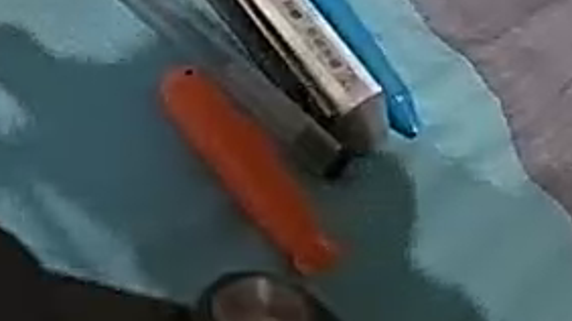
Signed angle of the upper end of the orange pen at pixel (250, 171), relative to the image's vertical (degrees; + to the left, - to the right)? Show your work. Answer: Ends: upper (169, 71); lower (328, 271)
Result: 39
